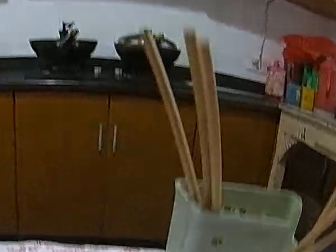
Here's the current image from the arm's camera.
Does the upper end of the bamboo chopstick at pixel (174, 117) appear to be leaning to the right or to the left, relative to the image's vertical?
left
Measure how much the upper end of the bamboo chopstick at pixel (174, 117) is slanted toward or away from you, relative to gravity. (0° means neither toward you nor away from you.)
toward by 7 degrees
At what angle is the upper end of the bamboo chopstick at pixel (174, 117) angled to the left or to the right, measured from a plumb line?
left by 23 degrees
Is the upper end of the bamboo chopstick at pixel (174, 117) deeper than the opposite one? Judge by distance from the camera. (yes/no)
no
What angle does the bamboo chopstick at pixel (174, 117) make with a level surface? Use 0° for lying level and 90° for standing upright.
66 degrees
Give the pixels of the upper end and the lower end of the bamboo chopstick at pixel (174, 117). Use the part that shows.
(143, 32) and (197, 206)
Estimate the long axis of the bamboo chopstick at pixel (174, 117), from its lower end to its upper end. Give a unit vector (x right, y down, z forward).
(-0.26, -0.93, -0.25)
